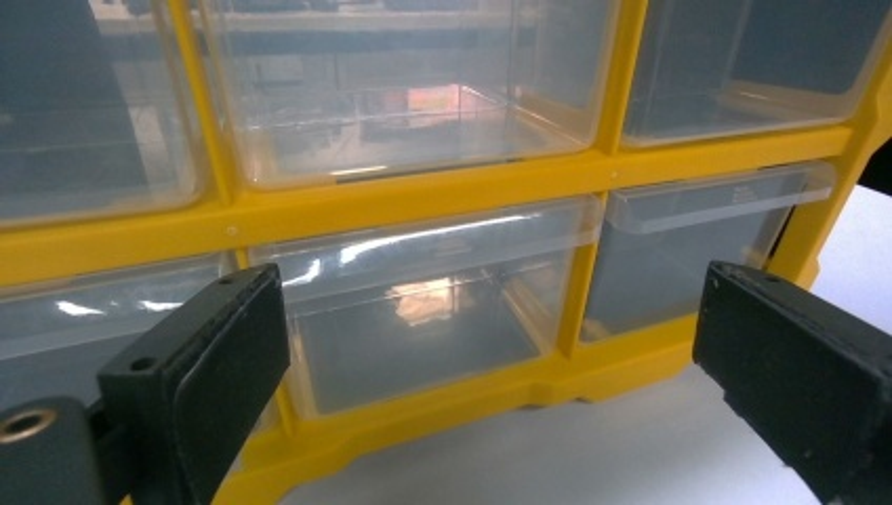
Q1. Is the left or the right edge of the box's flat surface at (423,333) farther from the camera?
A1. Right.

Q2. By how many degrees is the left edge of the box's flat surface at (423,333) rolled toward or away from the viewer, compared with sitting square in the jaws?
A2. 20 deg toward.

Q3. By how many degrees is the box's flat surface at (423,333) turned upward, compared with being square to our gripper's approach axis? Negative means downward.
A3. -11

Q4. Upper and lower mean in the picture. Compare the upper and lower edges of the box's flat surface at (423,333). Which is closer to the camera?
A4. Upper.

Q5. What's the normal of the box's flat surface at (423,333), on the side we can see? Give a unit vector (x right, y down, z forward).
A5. [0.34, 0.44, -0.83]

